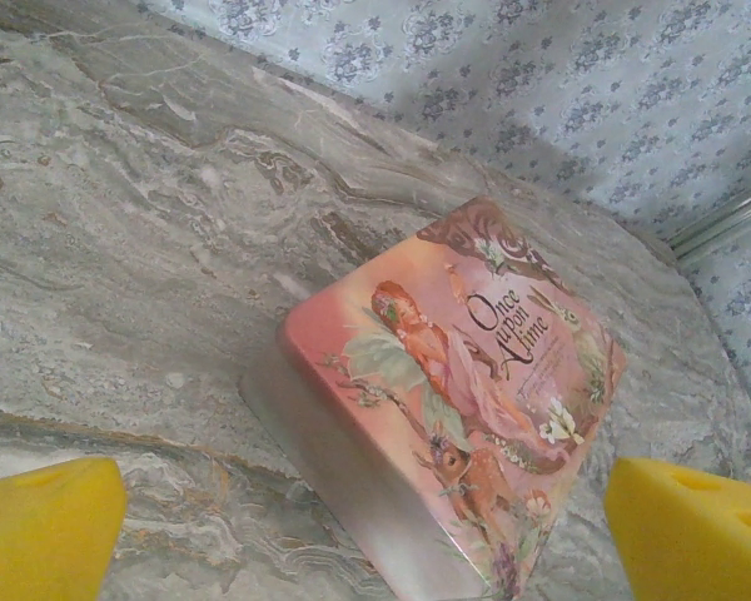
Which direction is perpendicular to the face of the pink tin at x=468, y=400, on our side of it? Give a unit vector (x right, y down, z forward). (0.51, -0.49, -0.71)
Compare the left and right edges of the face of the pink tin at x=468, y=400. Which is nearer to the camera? left
